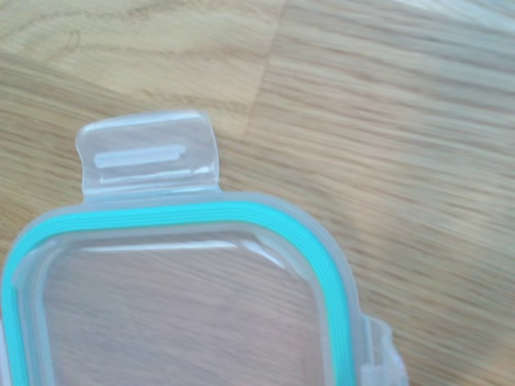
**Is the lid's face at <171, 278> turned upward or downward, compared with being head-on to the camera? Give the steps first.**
Normal (right, down, forward): (-0.28, 0.12, -0.95)
Result: downward

